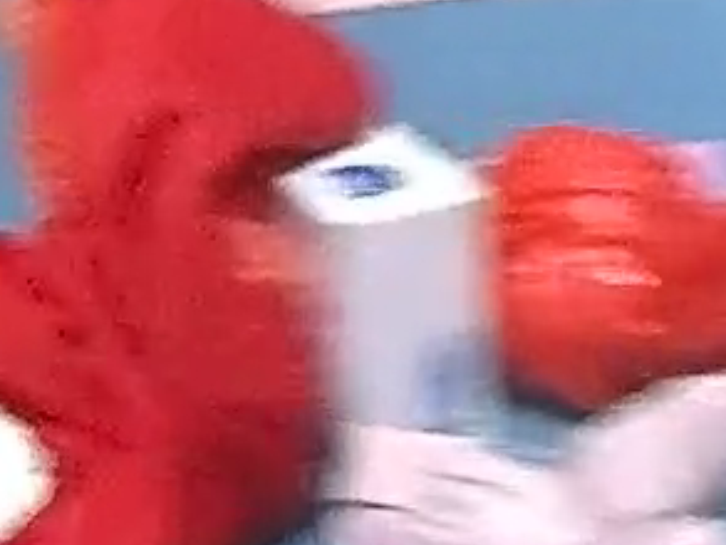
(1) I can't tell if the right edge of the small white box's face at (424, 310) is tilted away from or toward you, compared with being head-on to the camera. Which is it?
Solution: away
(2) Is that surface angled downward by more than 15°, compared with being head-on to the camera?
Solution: yep
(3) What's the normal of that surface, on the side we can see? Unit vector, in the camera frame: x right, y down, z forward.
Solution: (0.36, 0.37, -0.86)
